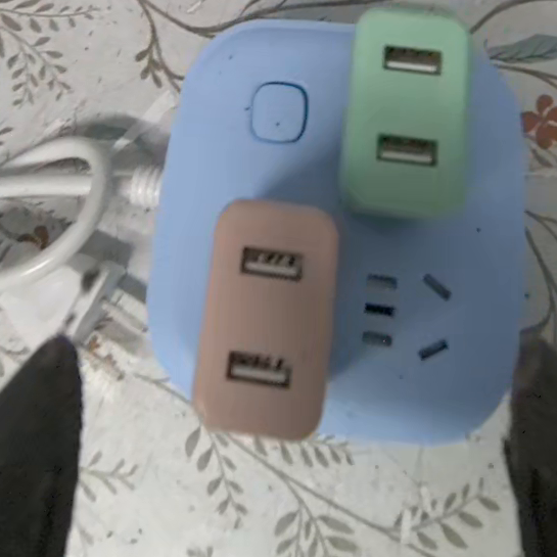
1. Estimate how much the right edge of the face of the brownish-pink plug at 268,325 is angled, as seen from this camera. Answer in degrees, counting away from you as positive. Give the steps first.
Normal (right, down, forward): x=-0.09, y=0.03, z=-1.00
Result: -6
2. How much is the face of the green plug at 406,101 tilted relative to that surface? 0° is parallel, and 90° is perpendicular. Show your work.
Normal (right, down, forward): x=-0.08, y=0.07, z=-0.99
Other normal: x=-0.09, y=0.03, z=-1.00
Result: 3 degrees
